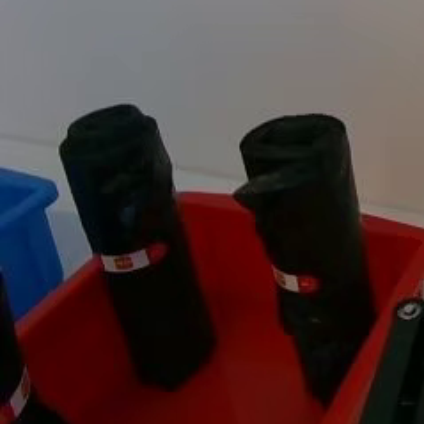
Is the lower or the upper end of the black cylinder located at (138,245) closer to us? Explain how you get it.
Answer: Ends: upper (92,112); lower (186,381)
Axis, lower to upper (right, down, forward): (-0.24, -0.78, -0.58)
Result: Upper
